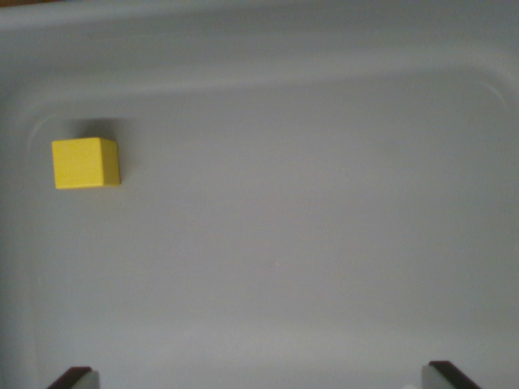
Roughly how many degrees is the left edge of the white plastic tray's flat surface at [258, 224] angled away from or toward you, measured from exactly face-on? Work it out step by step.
Normal (right, down, forward): [-0.07, 0.01, -1.00]
Result: Away by 4°
